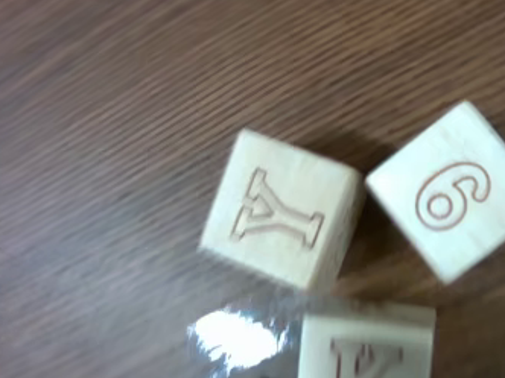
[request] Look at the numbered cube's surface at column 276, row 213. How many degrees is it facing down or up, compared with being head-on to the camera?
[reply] Up by 2°.
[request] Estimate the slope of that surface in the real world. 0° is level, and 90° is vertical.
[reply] 0°.
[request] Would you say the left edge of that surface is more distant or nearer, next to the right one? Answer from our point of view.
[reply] More distant.
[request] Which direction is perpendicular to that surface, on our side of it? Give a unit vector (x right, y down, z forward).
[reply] [-0.38, -0.08, -0.92]
